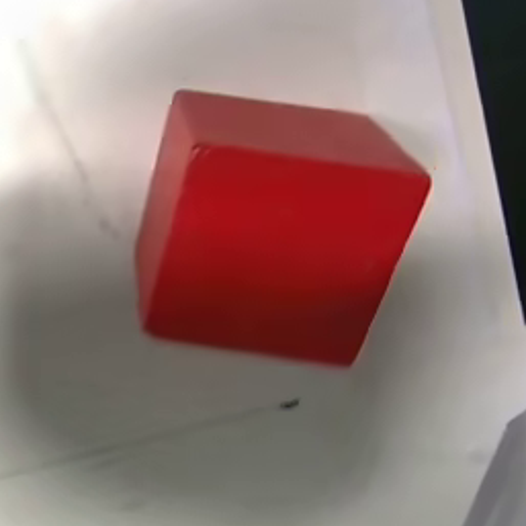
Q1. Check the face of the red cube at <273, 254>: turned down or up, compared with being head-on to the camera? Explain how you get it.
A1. Normal (right, down, forward): [0.14, 0.41, -0.90]
Result: down

